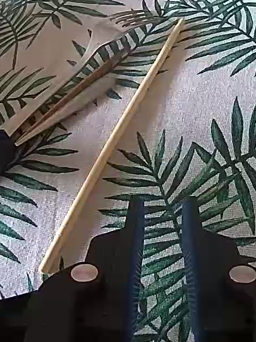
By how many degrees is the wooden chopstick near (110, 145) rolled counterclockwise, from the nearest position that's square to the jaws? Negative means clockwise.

-32

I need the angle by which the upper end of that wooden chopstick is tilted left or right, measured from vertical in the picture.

29° right.

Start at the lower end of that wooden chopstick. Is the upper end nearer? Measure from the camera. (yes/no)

No.

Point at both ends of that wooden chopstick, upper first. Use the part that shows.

(183, 19) and (42, 272)

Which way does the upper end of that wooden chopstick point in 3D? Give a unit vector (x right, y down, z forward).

x=0.44, y=-0.85, z=0.29

